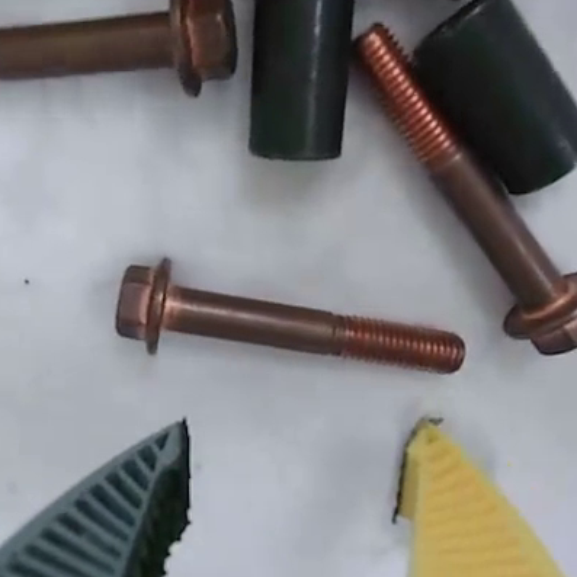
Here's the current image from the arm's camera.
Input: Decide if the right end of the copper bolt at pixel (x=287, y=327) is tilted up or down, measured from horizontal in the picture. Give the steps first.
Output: Ends: right (x=465, y=356); left (x=118, y=298)
Result: down
